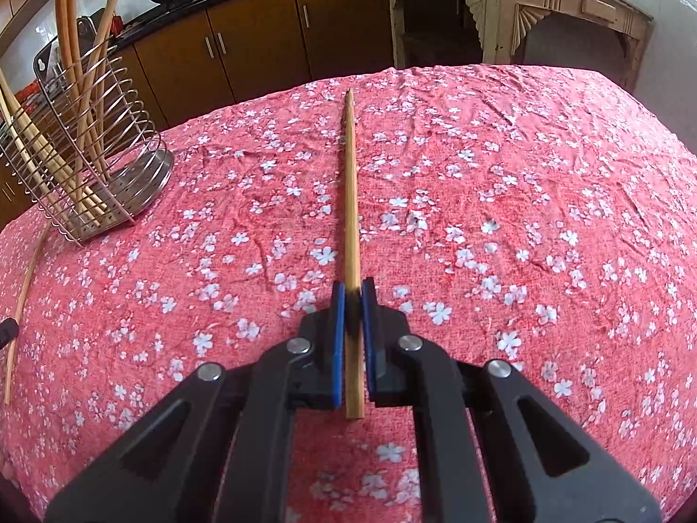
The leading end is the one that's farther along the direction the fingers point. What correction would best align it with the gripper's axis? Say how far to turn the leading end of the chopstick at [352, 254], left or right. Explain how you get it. Ends: upper [349, 88]; lower [355, 419]
Axis, lower to upper (right, down, forward): x=-0.01, y=-0.85, z=0.53
Fingers: x=0.01, y=-0.39, z=0.92
Result: turn it right by 1°
